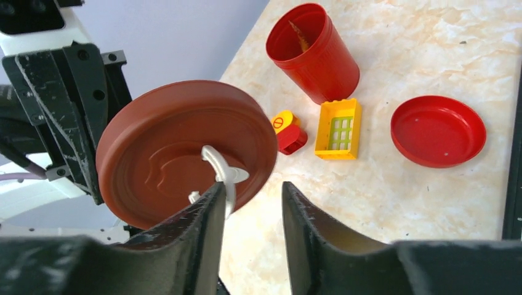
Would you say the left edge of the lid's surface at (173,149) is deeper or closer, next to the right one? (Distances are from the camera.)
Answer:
Closer
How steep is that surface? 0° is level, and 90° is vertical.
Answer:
84 degrees
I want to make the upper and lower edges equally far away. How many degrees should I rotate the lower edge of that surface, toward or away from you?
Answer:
Turn it toward me by 35 degrees
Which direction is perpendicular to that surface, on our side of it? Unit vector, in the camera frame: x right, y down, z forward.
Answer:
x=0.42, y=0.56, z=-0.71
